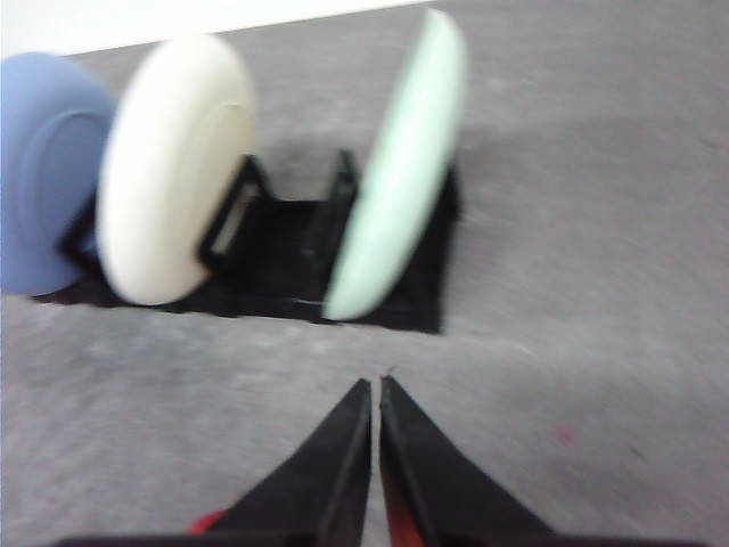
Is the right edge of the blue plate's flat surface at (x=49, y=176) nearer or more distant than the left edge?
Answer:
more distant
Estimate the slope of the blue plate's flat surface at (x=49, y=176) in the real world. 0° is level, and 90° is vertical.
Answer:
65°
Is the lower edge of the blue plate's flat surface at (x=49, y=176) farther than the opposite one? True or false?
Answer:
true
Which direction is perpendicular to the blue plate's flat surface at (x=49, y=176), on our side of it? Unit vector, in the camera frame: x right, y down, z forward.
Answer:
[0.96, 0.28, -0.01]
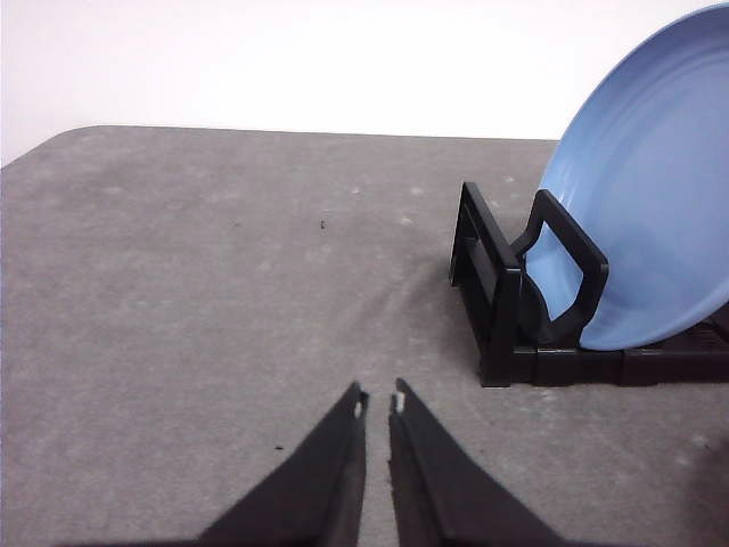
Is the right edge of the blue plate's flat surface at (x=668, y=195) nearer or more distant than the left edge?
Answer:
nearer
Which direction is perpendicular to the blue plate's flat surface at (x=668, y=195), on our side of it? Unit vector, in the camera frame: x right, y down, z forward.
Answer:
[-0.93, -0.28, -0.23]
